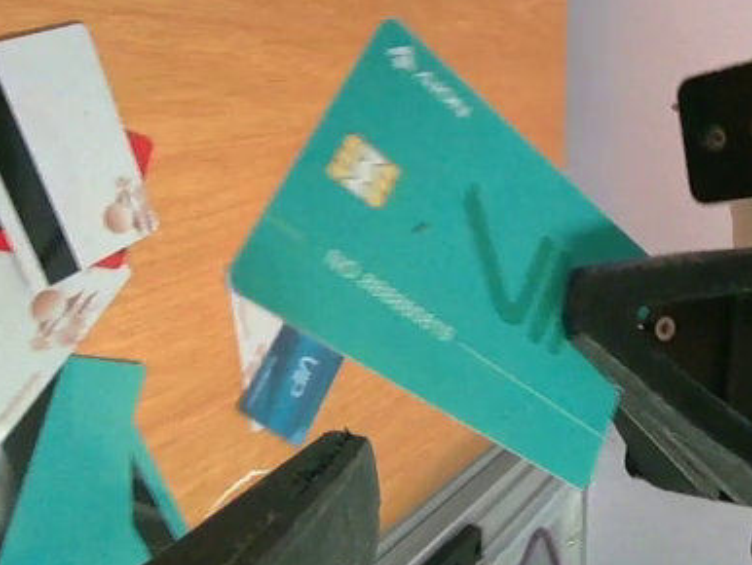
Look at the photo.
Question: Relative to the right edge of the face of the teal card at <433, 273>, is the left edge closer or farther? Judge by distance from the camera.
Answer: closer

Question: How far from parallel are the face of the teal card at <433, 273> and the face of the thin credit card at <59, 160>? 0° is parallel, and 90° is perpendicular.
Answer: 22 degrees

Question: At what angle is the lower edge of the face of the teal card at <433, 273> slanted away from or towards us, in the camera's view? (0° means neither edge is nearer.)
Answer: away from us by 2 degrees

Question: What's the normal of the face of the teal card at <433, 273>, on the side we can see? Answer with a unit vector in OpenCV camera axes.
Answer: (0.52, 0.03, -0.85)

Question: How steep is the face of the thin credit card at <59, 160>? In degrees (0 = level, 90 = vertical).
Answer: 1 degree

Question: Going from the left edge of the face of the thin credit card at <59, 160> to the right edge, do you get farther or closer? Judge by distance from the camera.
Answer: farther

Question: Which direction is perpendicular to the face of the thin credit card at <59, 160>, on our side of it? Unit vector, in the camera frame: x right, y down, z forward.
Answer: (0.79, 0.11, -0.60)

